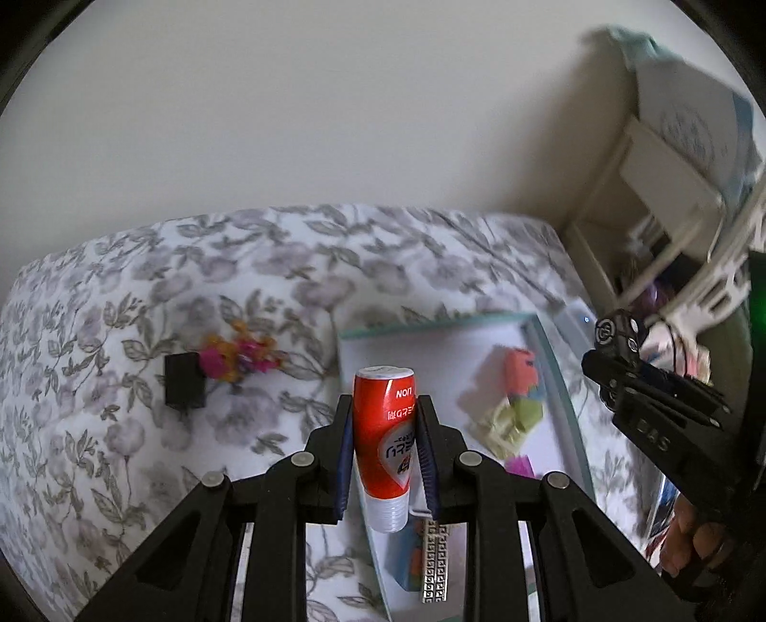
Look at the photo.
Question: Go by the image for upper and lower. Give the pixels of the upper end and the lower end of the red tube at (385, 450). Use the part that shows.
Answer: (385, 365) and (384, 534)

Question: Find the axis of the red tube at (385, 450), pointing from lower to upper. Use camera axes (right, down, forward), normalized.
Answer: x=0.00, y=-0.99, z=-0.12

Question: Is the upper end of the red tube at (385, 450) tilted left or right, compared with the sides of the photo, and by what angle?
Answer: 0°

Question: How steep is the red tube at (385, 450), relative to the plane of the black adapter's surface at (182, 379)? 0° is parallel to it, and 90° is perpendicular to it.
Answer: 34°

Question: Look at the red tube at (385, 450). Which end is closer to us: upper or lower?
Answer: Upper

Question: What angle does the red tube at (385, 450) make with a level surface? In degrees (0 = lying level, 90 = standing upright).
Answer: 39°

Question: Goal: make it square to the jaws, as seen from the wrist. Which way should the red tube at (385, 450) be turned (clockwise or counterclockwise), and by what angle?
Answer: Turn it clockwise by 1°

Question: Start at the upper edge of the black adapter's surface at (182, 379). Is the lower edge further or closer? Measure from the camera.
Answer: Closer

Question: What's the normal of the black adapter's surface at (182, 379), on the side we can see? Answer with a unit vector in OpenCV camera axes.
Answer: x=0.14, y=-0.46, z=-0.87

